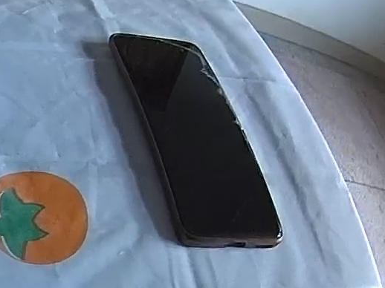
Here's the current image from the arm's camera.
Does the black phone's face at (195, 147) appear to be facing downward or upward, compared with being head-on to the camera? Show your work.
Normal (right, down, forward): [0.40, -0.64, -0.66]
Result: Upward.

